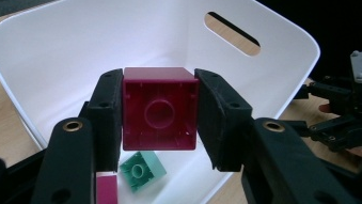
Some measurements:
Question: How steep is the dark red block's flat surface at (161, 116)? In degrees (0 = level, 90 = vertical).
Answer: 52 degrees.

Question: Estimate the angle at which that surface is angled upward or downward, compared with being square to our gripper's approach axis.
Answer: Up by 7 degrees.

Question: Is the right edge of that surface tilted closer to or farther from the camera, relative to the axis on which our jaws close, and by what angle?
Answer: 0 degrees.

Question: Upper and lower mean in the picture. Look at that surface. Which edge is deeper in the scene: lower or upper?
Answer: Lower.

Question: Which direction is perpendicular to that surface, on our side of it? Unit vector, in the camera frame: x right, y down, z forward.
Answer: x=0.18, y=0.29, z=-0.94

